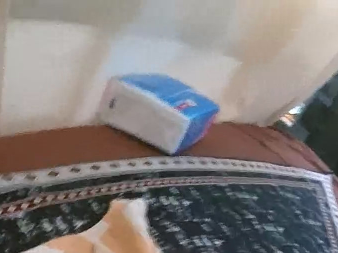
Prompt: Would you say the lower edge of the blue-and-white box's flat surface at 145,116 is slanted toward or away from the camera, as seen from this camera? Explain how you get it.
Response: Normal (right, down, forward): (-0.37, 0.21, -0.91)
Result: away from the camera

